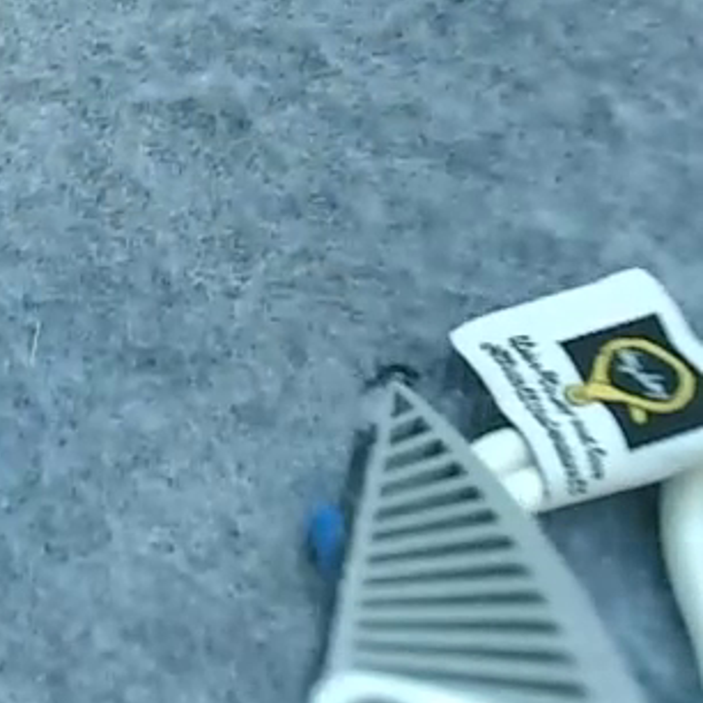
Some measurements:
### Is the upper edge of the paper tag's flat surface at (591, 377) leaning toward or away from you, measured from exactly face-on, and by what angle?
22° away from me

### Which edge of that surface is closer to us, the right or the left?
the left edge

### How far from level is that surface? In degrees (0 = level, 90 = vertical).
11°

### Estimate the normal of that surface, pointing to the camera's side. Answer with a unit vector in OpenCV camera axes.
[0.10, -0.38, -0.92]

